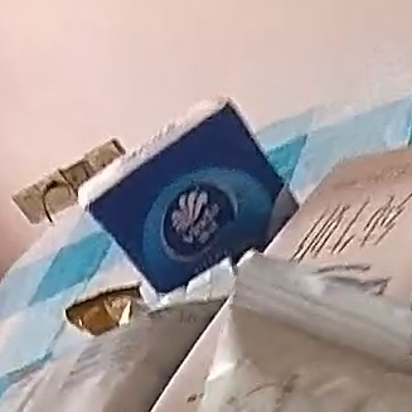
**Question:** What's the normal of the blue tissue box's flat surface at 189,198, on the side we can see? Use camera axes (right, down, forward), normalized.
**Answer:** [0.16, 0.18, -0.97]

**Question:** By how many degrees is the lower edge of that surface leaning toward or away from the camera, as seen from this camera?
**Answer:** Away by 10°

